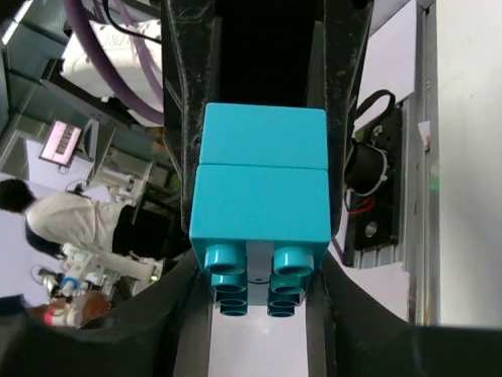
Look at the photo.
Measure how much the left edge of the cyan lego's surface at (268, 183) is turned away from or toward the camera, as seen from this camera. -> 2 degrees toward the camera.
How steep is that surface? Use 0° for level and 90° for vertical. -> 62 degrees.
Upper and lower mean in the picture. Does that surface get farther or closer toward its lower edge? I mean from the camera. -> Closer.
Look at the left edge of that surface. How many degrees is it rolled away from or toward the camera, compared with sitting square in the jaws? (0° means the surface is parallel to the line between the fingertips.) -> 4 degrees toward the camera.
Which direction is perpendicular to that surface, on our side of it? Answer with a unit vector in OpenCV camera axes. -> [-0.01, -0.49, -0.87]
